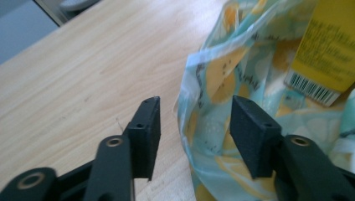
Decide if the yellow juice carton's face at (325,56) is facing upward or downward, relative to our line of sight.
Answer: down
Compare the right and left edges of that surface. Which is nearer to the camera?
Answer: right
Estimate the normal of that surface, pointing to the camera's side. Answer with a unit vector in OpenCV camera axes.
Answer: (-0.76, 0.63, -0.17)
